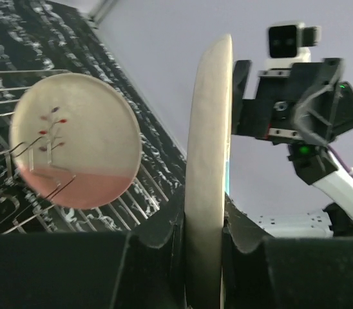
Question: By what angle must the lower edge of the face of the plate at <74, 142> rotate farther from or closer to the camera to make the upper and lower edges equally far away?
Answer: turn it 4° closer to the camera

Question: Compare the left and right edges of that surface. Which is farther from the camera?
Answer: the left edge

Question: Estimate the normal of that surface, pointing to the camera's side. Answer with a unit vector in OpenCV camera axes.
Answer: (-0.12, 0.10, -0.99)

